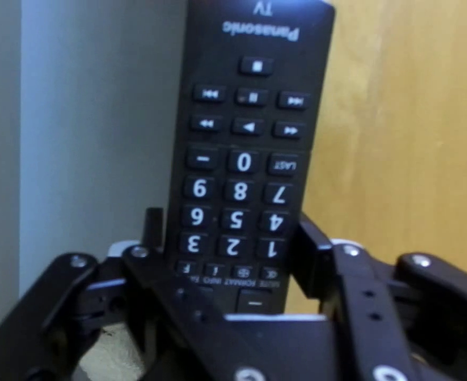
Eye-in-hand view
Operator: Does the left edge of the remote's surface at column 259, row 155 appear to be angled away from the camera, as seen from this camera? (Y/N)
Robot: N
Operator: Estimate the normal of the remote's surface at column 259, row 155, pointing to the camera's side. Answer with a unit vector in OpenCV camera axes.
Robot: [0.22, 0.20, -0.95]
